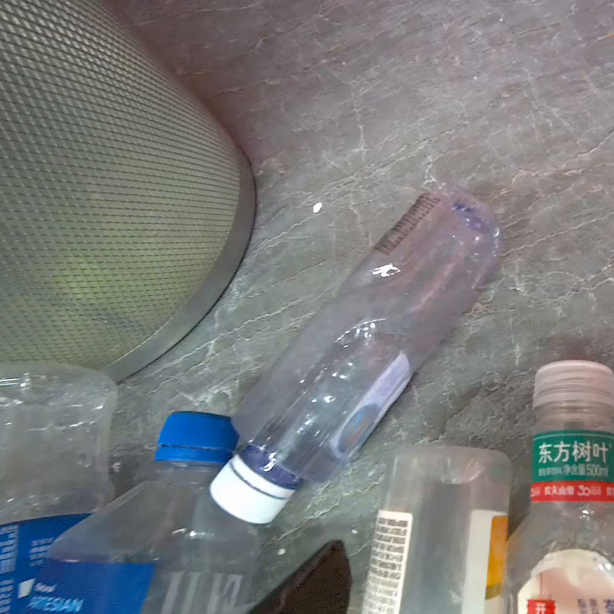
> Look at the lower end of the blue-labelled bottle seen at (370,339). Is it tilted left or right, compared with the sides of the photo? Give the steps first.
Ends: lower (238,516); upper (476,196)
Result: Left.
